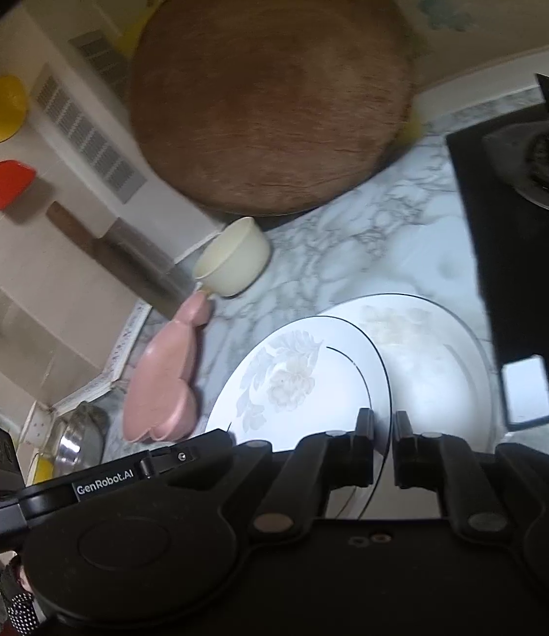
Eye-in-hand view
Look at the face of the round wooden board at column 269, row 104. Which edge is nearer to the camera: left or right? Right.
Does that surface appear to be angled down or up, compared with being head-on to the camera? Down.
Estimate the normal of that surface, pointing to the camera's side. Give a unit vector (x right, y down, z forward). x=-0.11, y=0.75, z=-0.65
